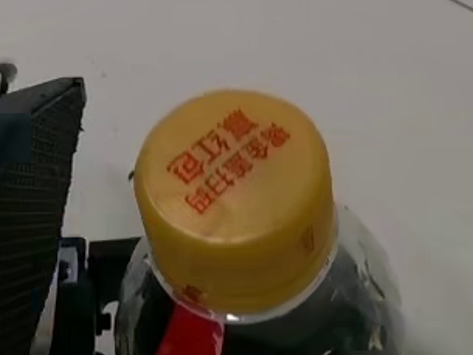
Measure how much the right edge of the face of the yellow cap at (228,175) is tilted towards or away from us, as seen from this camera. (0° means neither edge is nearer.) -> 7 degrees towards
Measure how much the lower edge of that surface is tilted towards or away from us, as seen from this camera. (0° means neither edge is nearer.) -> 27 degrees towards
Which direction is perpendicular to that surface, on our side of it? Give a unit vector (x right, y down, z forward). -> x=-0.09, y=-0.45, z=-0.89
